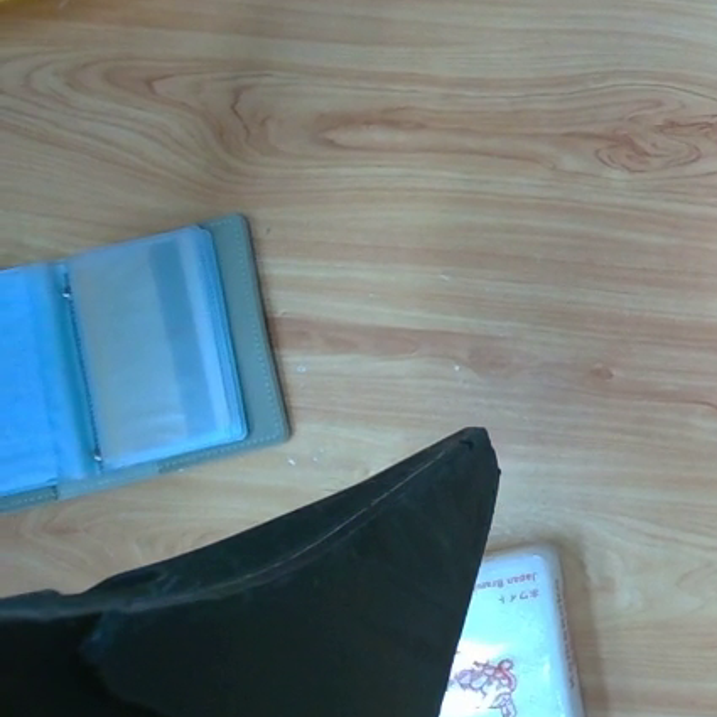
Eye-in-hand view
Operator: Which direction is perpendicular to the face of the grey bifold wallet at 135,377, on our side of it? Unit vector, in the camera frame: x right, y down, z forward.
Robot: (-0.44, -0.10, -0.89)
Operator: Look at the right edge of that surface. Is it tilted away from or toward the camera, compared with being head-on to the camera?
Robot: Toward.
